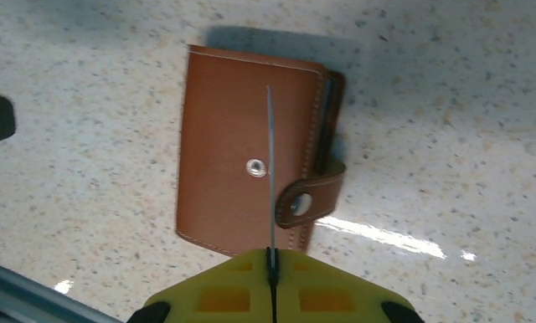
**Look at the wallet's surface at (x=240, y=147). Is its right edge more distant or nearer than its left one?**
nearer

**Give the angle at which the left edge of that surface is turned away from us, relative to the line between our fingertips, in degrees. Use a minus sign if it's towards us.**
22

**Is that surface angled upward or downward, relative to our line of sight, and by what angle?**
14 degrees downward

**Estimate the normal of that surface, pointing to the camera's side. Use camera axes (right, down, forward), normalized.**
(-0.38, 0.25, -0.89)

